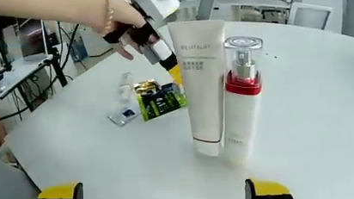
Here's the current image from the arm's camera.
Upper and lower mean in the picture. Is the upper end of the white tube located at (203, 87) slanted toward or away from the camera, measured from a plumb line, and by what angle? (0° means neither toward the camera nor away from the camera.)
4° away
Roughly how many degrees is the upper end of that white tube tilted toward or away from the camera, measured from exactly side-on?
31° toward
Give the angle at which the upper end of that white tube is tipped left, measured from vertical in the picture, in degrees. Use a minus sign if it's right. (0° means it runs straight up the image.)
5
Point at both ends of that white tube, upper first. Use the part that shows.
(196, 19) and (207, 156)
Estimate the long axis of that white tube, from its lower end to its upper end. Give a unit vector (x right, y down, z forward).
(-0.14, -0.86, -0.49)
